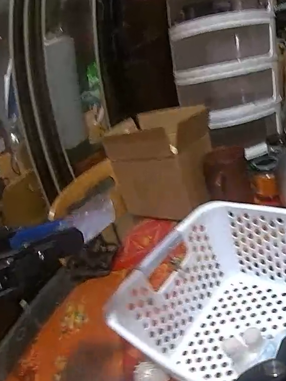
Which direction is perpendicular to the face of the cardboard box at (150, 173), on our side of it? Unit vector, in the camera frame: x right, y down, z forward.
(-0.63, 0.52, -0.57)

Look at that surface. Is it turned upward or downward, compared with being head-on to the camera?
Down

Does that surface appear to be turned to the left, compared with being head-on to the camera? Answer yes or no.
Yes

